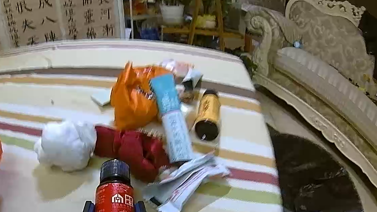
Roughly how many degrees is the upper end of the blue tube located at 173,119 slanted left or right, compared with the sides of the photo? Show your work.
Ends: upper 160,74; lower 183,164
Result: left by 15 degrees
